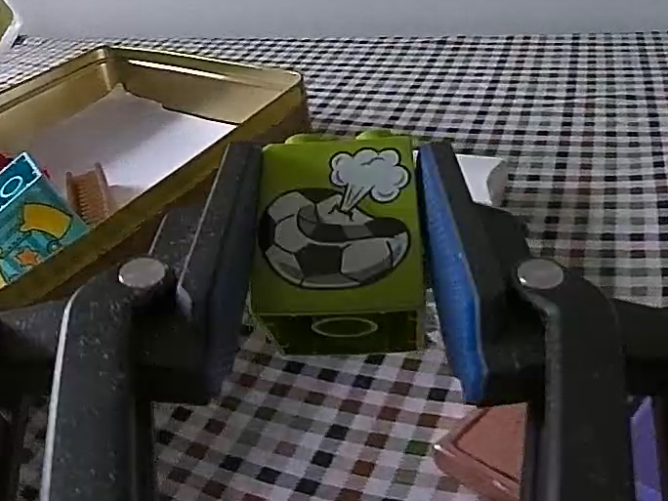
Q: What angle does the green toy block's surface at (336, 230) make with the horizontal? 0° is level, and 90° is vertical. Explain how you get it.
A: Normal (right, down, forward): (-0.10, -0.38, -0.92)
Up: (-0.12, -0.75, -0.64)
Result: 27°.
